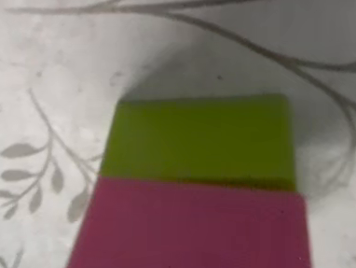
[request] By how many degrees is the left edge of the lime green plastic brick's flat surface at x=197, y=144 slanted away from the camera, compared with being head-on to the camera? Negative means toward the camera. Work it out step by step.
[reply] Normal (right, down, forward): (-0.04, -0.80, -0.59)
Result: 2
